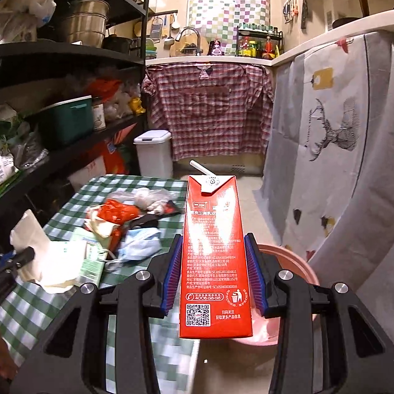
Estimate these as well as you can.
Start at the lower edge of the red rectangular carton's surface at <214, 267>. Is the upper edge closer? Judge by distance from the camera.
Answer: Nope
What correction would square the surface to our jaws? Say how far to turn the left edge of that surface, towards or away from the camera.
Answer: Turn it away from the camera by 2°
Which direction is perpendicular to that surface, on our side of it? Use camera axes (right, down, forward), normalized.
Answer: x=-0.03, y=-0.67, z=-0.74
